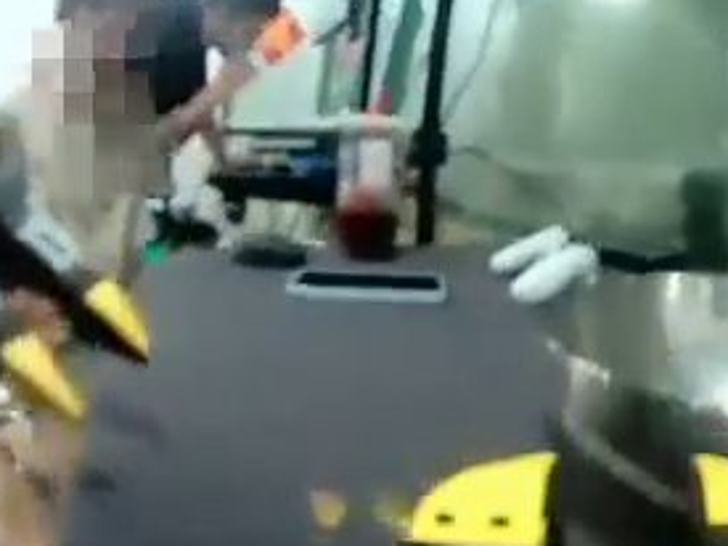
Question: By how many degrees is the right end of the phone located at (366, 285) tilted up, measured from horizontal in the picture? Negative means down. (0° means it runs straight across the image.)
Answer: -2

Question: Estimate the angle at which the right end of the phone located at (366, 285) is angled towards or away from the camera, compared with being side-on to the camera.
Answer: Towards by 4°.

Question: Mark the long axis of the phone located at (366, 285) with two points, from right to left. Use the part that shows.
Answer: (446, 287) and (287, 281)

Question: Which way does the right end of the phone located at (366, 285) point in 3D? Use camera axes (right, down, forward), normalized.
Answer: (1.00, 0.03, -0.07)

